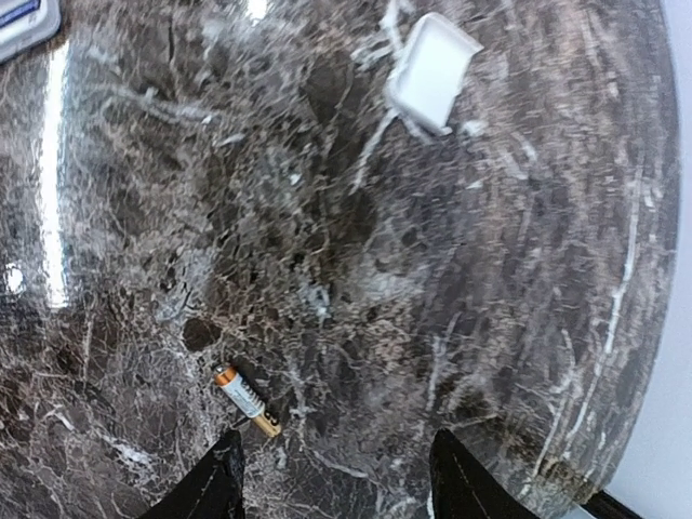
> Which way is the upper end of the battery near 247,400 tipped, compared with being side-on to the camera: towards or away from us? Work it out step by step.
Ends: upper 217,365; lower 278,434
Axis, lower to upper (right, down, forward): x=-0.49, y=-0.82, z=-0.30
Result: Towards us
